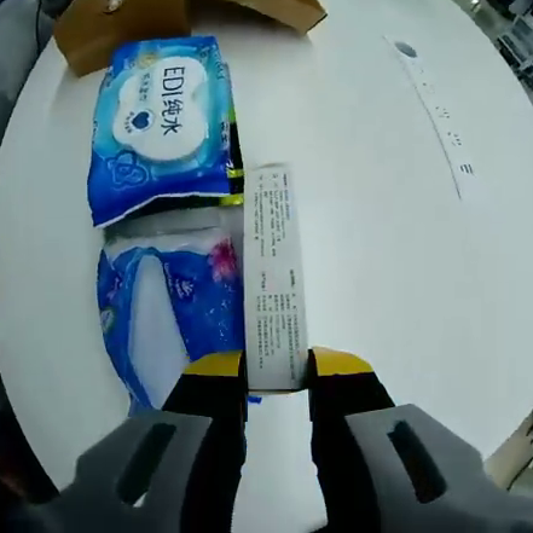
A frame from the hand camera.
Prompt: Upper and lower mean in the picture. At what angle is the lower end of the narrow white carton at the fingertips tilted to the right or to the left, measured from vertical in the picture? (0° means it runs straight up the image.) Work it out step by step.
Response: Ends: lower (279, 390); upper (268, 165)
Result: right by 3 degrees

